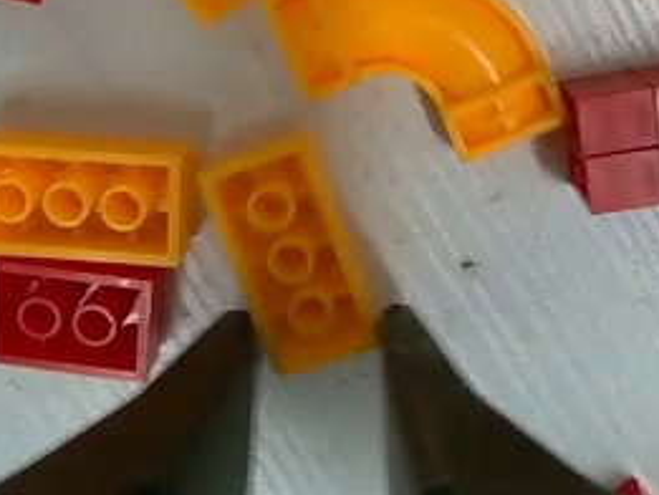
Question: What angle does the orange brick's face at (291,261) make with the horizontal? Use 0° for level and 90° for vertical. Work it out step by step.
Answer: Normal (right, down, forward): x=0.03, y=0.30, z=-0.95
Up: x=-0.07, y=0.31, z=-0.95
Result: 6°

